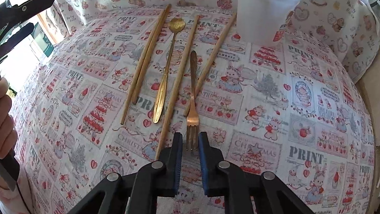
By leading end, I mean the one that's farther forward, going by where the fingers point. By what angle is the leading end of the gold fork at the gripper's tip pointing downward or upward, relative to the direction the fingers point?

44° upward.

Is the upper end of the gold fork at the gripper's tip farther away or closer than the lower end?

Farther away.

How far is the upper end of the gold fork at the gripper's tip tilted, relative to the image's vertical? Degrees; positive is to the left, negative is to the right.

-1

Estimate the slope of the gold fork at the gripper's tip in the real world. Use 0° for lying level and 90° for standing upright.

2°.

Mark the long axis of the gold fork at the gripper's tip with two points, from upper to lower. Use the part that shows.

(193, 50) and (192, 150)

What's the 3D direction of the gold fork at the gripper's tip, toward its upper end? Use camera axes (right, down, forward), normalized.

(0.02, -0.88, 0.48)

